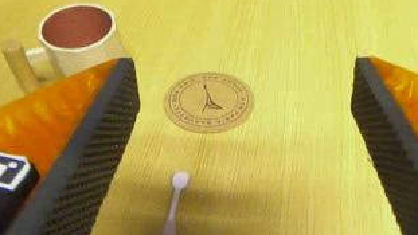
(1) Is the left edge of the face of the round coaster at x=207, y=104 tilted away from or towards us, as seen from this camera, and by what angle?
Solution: away from us by 6°
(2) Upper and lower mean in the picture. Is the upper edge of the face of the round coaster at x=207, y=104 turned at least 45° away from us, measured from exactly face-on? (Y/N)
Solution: N
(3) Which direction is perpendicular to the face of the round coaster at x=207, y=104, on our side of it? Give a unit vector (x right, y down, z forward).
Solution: [-0.09, -0.54, -0.84]
